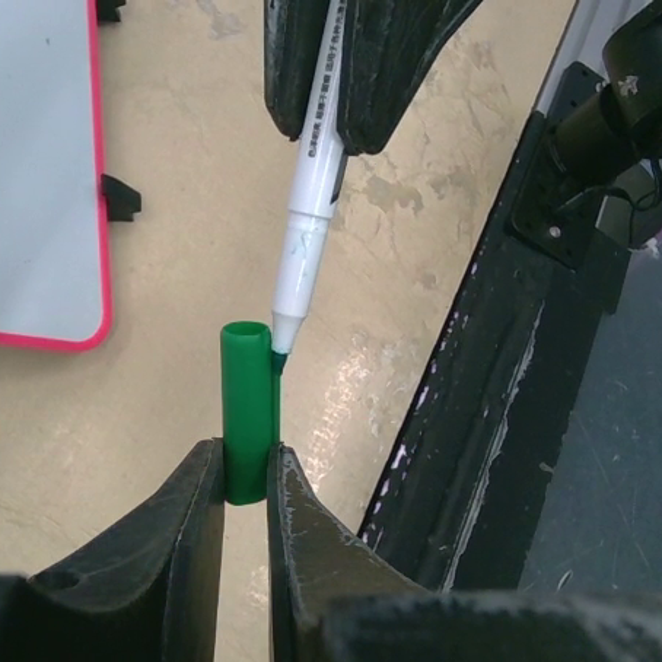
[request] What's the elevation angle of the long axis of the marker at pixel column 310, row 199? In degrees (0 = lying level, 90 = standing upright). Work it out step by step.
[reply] Ends: upper column 342, row 0; lower column 282, row 373
Axis, lower to upper (right, down, forward): (0.17, -0.95, -0.26)
Up: (0.36, -0.30, -0.88)
Result: 36°.
